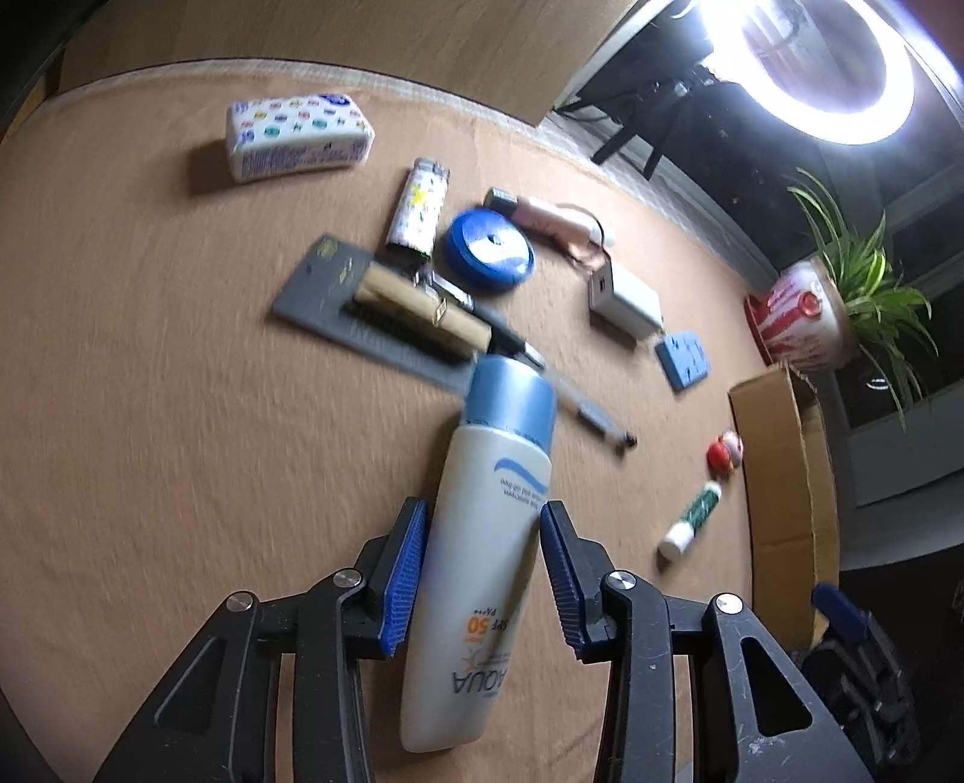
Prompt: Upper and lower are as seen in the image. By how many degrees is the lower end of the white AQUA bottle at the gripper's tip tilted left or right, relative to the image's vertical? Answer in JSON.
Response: {"direction": "left", "degrees": 11}

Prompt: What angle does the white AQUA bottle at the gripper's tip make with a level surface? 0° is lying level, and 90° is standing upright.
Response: 1°

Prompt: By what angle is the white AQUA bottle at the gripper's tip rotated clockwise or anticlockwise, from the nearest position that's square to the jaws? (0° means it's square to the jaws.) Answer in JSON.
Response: {"direction": "clockwise", "degrees": 13}

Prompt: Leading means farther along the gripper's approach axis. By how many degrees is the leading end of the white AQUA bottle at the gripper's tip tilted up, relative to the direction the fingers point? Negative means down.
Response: 50

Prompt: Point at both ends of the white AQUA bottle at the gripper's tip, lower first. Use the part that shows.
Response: (x=439, y=757) and (x=515, y=358)

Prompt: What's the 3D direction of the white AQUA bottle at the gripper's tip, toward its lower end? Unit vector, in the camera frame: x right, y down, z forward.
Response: x=-0.18, y=0.87, z=-0.46

